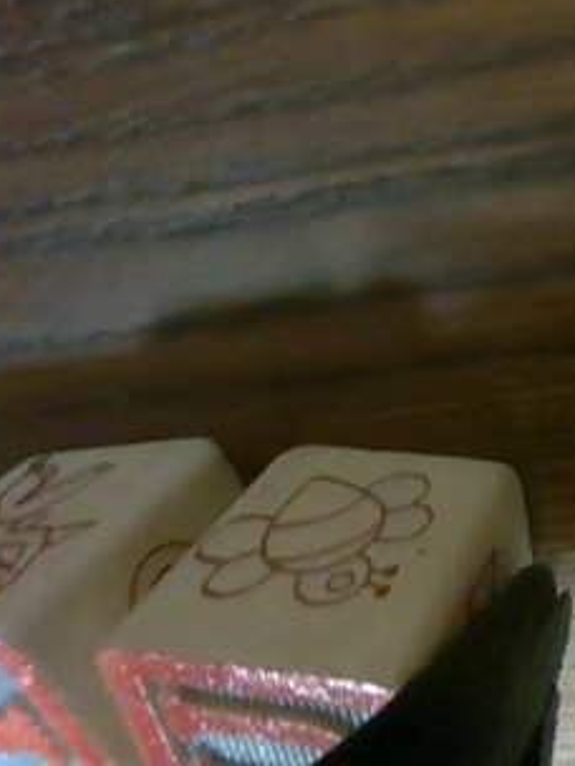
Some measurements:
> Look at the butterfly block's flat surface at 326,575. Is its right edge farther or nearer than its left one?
Nearer.
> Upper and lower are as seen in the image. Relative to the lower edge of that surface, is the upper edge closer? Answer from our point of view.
No.
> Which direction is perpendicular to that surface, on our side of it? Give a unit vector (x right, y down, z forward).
[-0.28, -0.83, -0.49]
